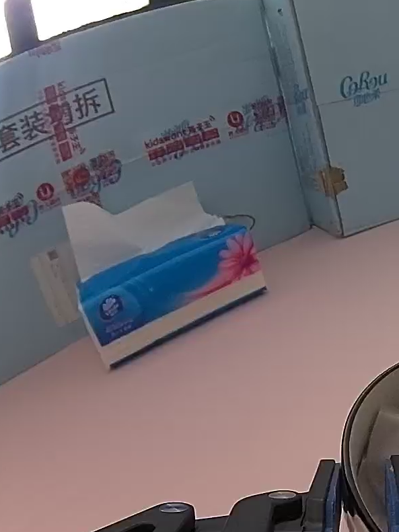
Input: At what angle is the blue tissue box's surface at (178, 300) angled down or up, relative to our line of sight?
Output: 14 degrees down
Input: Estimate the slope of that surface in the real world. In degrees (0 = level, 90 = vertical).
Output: 88 degrees
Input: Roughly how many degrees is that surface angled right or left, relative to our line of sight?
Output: 16 degrees right
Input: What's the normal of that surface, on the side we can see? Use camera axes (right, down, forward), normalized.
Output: (0.31, 0.18, -0.93)
